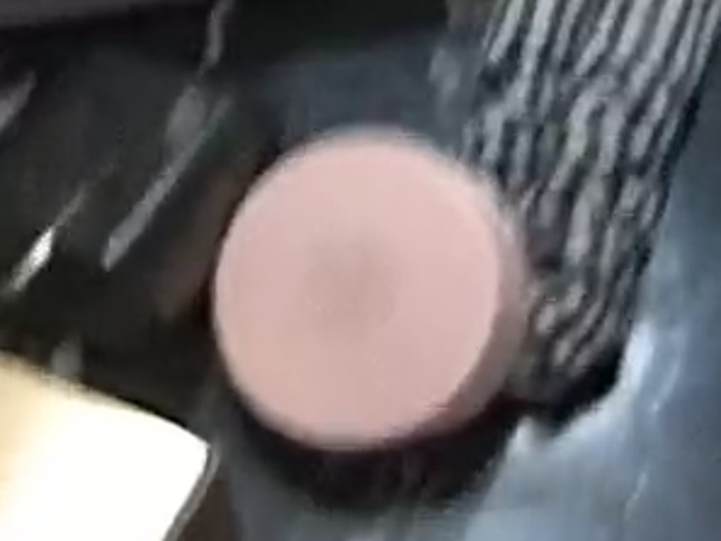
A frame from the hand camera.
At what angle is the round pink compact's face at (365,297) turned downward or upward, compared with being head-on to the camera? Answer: Upward by 11°.
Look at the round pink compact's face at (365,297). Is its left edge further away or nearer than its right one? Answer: Further away.
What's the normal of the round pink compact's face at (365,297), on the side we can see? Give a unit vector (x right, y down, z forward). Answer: x=-0.39, y=-0.20, z=-0.90
